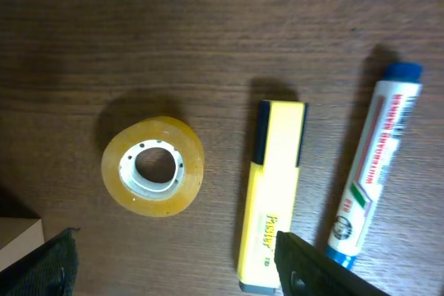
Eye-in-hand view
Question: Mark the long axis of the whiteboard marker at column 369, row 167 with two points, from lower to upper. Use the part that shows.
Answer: column 336, row 263 and column 405, row 62

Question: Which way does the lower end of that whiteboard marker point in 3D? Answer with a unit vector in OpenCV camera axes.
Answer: (-0.18, 0.96, 0.24)

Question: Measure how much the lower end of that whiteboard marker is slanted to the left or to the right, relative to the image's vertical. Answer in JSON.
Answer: {"direction": "left", "degrees": 19}

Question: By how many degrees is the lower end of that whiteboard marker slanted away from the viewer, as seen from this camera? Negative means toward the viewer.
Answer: 12

